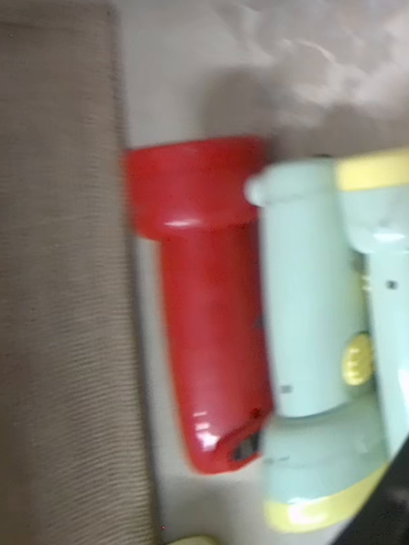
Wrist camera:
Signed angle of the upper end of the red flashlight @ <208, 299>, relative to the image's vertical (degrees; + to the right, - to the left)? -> -7
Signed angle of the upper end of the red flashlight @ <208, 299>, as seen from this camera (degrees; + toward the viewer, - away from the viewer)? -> 15
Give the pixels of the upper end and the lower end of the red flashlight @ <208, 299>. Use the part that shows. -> <190, 140> and <229, 472>
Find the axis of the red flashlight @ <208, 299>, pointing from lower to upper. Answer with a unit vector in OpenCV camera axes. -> [-0.17, -0.96, -0.20]
